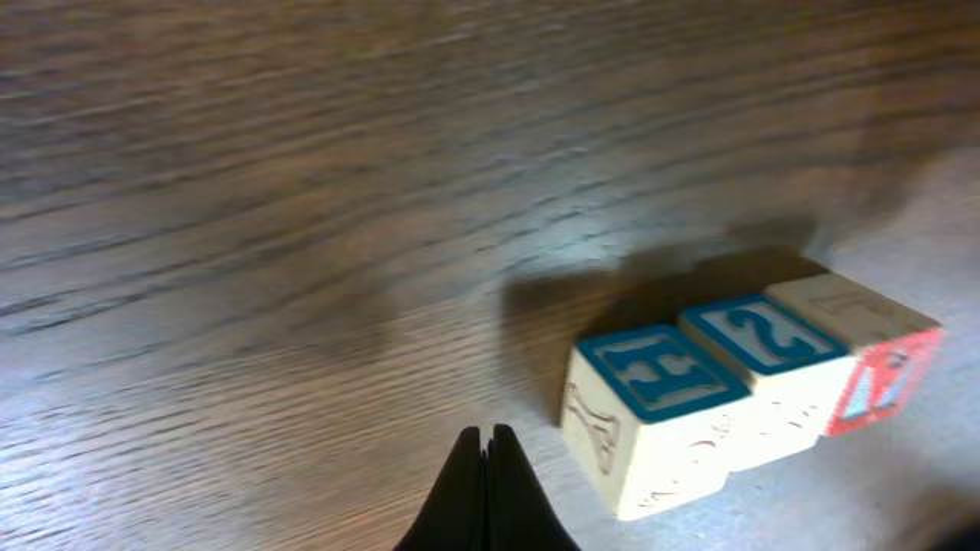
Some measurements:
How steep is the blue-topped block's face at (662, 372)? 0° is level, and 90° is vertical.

86°

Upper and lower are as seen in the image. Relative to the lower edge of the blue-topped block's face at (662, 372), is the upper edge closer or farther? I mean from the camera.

farther

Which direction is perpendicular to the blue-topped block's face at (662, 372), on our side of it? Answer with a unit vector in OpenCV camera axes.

x=0.02, y=-0.85, z=-0.53

